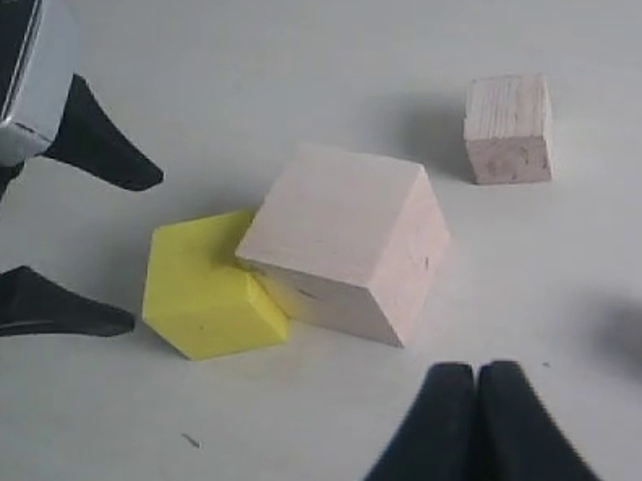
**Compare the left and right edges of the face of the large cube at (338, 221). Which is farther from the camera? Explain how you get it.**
Normal (right, down, forward): x=-0.33, y=-0.51, z=-0.79
Result: left

